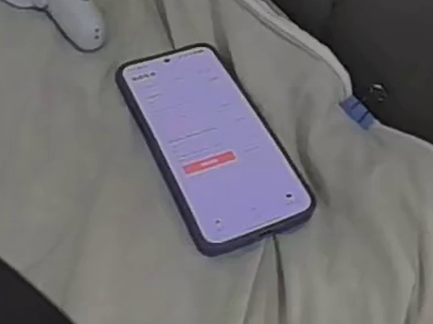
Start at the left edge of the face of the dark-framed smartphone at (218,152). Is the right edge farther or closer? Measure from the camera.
farther

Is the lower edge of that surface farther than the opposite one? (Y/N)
N

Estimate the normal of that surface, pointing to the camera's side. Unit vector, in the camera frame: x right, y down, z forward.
[0.17, -0.63, -0.75]

